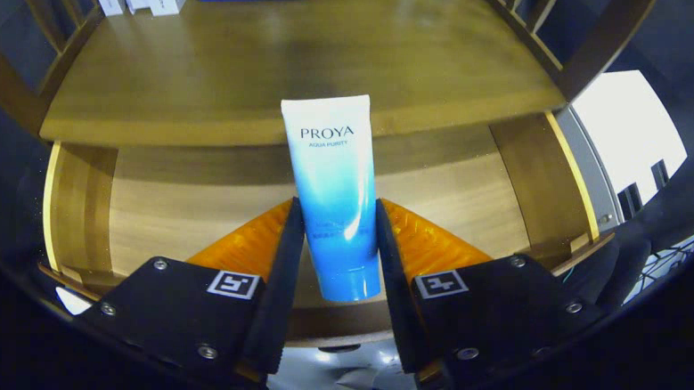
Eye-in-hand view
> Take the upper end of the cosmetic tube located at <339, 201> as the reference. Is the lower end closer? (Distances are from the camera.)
nope
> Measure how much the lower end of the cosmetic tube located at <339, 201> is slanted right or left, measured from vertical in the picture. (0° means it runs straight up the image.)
7° right
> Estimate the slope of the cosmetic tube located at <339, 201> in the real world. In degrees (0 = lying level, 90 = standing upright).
29°
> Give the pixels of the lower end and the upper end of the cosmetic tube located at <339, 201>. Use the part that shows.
<353, 302> and <327, 96>
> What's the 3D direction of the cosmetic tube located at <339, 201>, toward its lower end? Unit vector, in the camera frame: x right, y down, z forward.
[0.10, 0.95, 0.29]
